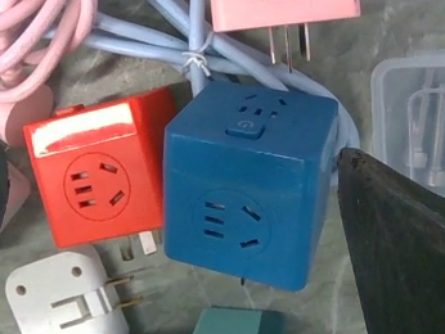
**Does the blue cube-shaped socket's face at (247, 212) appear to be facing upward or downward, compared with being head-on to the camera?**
Down

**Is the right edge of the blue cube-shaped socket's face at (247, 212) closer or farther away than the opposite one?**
Closer

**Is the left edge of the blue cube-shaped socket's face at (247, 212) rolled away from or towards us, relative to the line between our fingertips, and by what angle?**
16° away

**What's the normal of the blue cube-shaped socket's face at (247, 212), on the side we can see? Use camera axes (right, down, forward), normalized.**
[-0.23, 0.46, -0.86]

